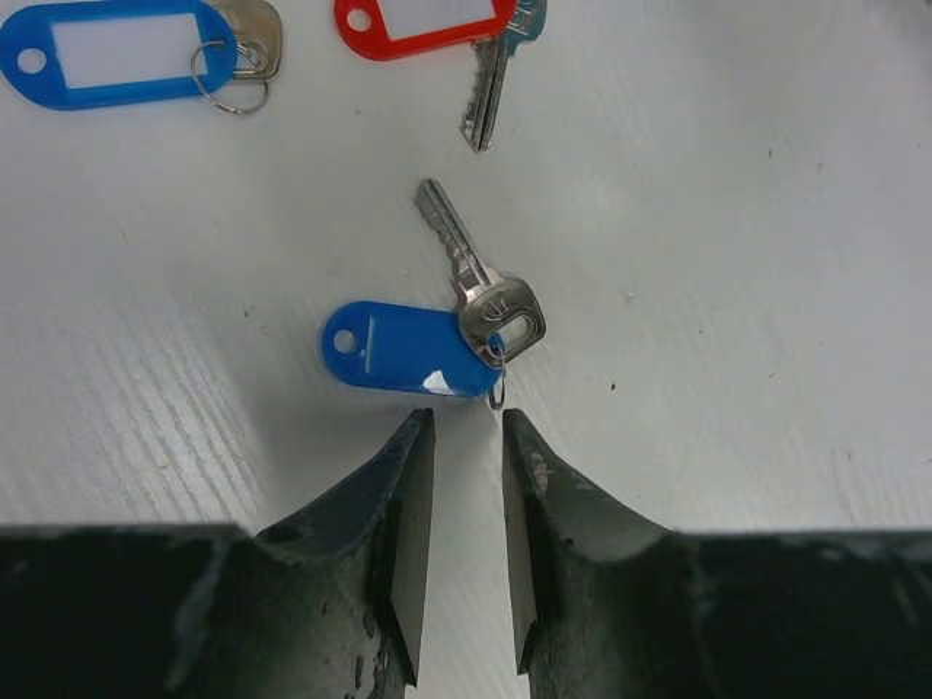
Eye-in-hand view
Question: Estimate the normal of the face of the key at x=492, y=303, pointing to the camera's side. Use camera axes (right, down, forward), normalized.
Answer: x=0.35, y=-0.09, z=-0.93

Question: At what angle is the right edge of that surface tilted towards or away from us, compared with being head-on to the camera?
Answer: 23° away from us

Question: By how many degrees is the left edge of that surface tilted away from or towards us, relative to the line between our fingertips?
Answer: 21° towards us

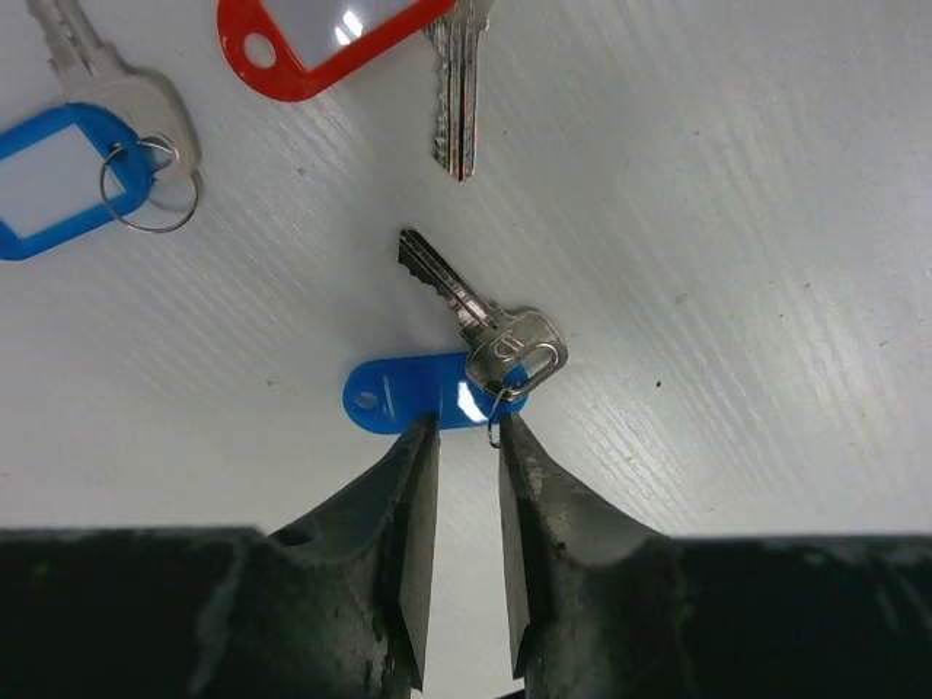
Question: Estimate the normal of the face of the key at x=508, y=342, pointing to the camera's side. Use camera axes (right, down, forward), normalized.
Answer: x=0.09, y=0.45, z=-0.89

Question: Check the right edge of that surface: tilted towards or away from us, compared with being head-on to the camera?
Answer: Away from us

